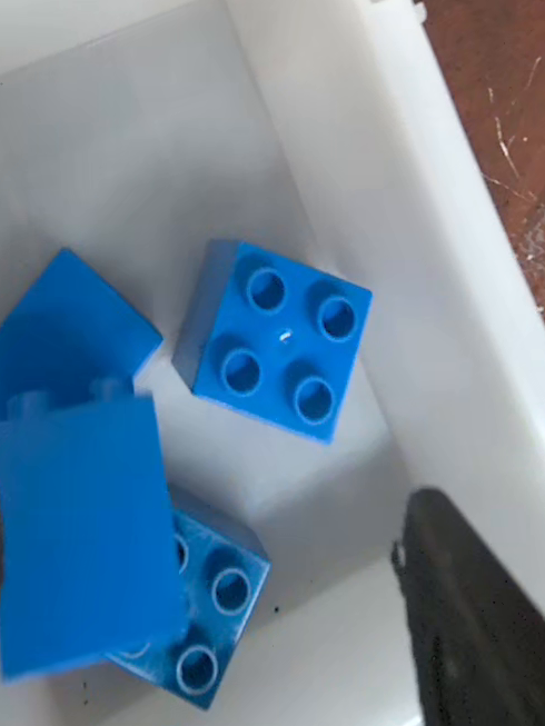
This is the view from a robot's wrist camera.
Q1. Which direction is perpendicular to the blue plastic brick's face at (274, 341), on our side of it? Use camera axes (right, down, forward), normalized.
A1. (0.26, 0.13, -0.96)

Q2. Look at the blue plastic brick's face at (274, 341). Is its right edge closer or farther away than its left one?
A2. Farther away

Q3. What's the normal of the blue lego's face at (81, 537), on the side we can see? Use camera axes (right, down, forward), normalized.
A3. (0.07, -0.02, -1.00)

